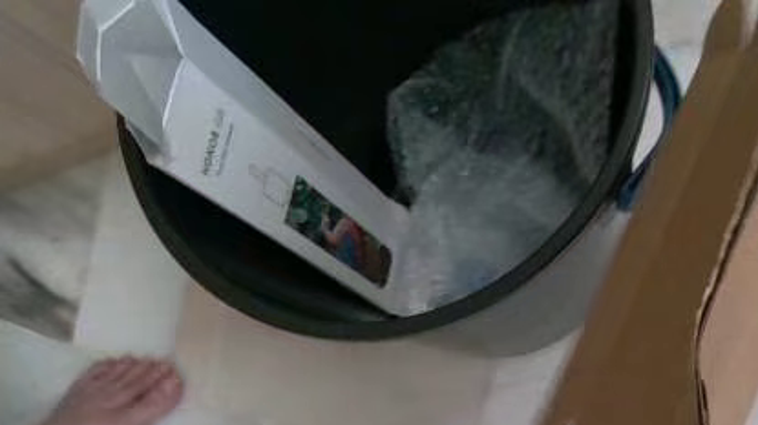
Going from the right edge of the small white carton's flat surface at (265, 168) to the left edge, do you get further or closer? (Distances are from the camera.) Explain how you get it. Normal (right, down, forward): (0.84, -0.05, -0.54)
Result: Closer
